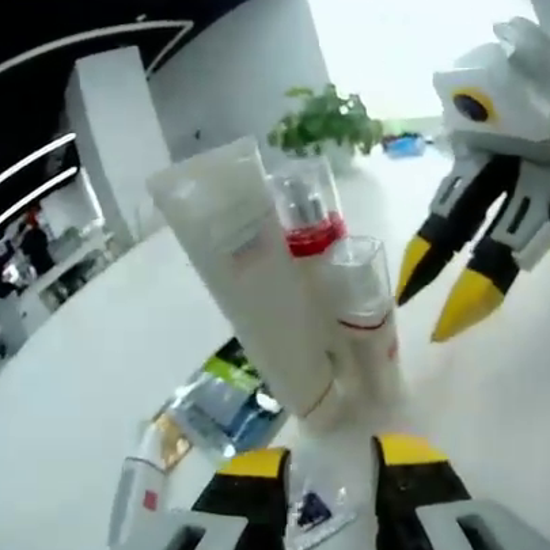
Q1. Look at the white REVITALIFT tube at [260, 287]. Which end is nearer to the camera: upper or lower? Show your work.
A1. Ends: upper [201, 150]; lower [329, 421]
Axis, lower to upper (right, down, forward): [-0.37, -0.83, -0.41]
Result: the upper end

